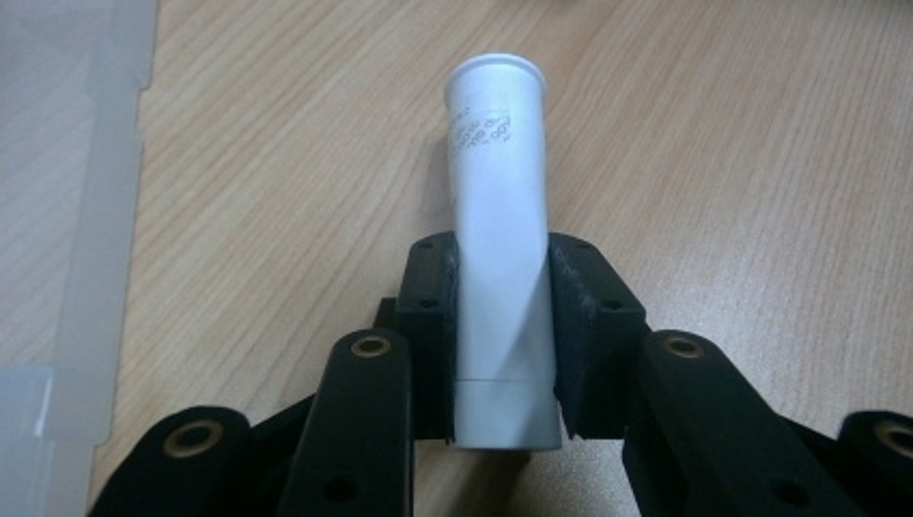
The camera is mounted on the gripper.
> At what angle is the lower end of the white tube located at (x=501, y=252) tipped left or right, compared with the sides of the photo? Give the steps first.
Ends: lower (x=506, y=449); upper (x=495, y=53)
Result: right by 2°
